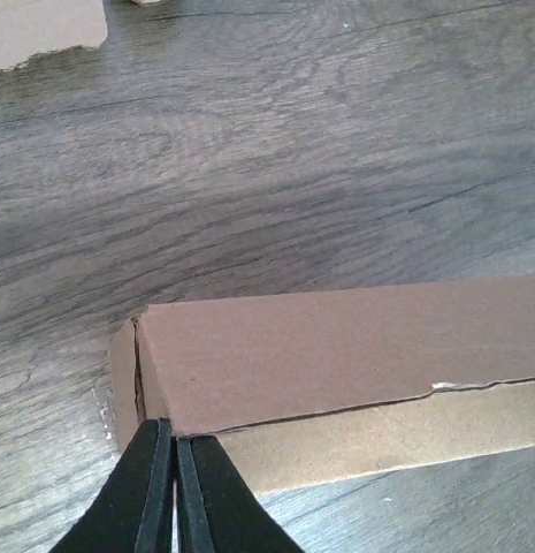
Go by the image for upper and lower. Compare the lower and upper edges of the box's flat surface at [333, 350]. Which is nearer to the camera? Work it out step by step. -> Normal (right, down, forward): (0.19, -0.86, -0.47)
Result: Lower.
